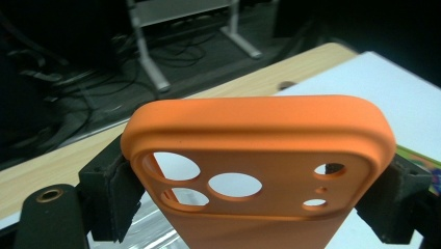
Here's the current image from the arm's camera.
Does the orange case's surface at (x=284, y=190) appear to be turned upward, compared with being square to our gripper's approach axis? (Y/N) N
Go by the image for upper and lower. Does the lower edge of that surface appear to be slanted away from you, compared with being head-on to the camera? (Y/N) Y
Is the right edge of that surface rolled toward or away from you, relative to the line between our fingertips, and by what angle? 6° toward me.
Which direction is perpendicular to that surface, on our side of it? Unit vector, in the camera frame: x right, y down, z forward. x=-0.10, y=0.69, z=-0.72
